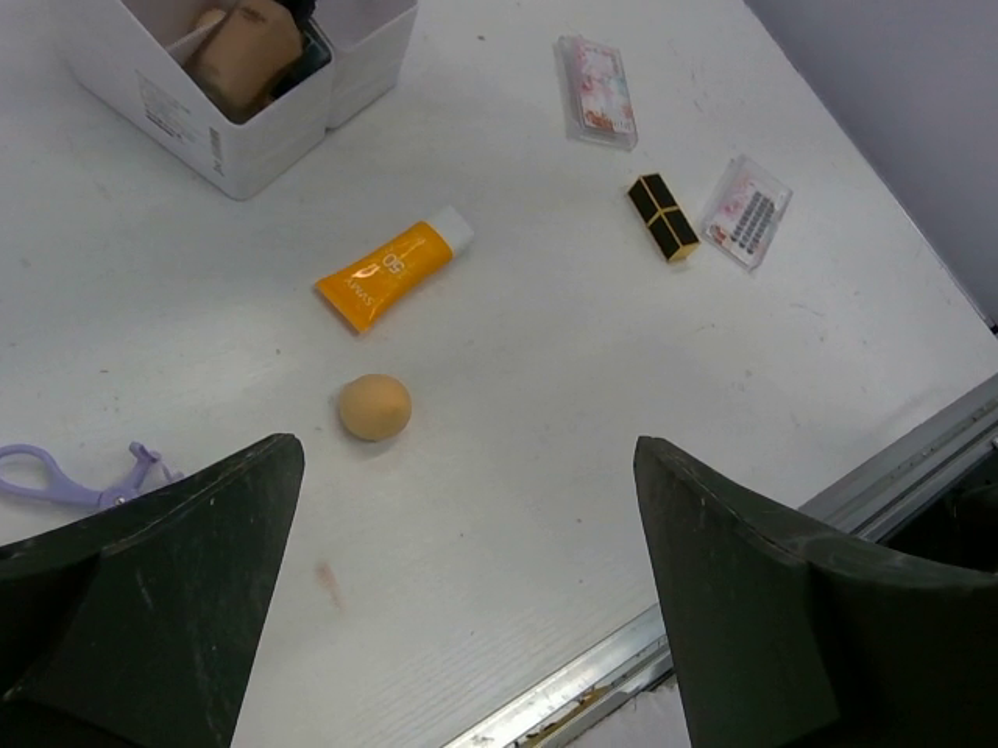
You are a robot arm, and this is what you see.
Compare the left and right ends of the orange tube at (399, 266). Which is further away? the right end
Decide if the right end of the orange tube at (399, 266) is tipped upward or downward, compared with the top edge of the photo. upward
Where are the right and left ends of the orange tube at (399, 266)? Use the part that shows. (466, 220) and (333, 312)
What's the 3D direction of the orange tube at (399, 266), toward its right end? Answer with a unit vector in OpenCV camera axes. [0.67, -0.59, 0.46]
